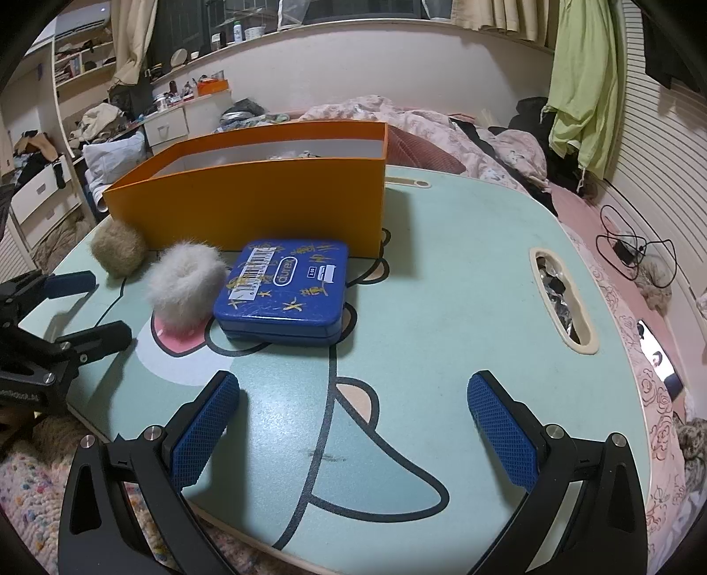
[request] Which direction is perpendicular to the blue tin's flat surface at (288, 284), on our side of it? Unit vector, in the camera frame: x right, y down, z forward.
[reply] [0.02, -0.69, -0.72]
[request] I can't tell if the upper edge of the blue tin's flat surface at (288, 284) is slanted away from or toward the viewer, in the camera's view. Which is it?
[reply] away from the viewer
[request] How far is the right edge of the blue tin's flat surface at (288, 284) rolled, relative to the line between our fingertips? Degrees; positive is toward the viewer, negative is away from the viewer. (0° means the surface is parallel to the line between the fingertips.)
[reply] -1
